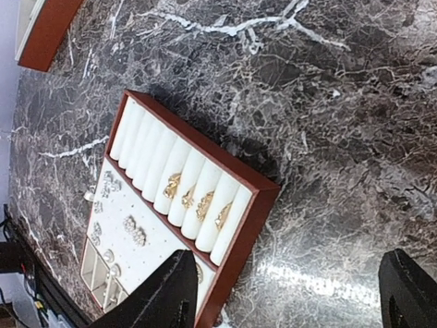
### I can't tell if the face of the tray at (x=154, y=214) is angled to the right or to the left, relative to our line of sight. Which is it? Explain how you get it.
Normal (right, down, forward): (-0.65, -0.02, -0.76)
Result: Left.

